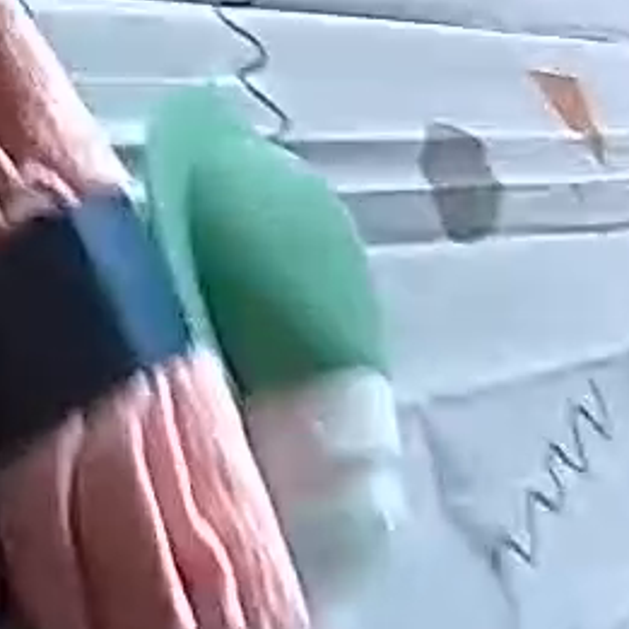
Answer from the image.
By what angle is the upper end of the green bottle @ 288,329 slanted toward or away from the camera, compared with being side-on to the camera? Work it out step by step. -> Ends: upper 190,87; lower 371,577
Axis, lower to upper (right, down, forward): (-0.39, -0.92, 0.12)
Result: 7° away
